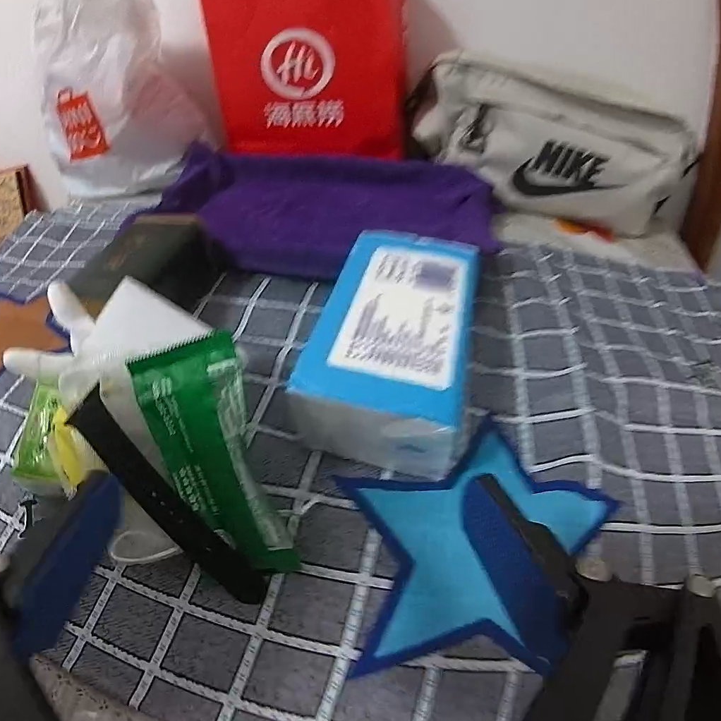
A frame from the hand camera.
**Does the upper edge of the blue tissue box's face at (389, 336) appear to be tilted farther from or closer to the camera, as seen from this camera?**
Farther.

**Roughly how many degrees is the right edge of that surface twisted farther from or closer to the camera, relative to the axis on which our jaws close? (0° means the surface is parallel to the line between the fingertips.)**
Closer by 6°.

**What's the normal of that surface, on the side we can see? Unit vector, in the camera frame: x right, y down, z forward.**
x=0.01, y=-0.67, z=-0.74

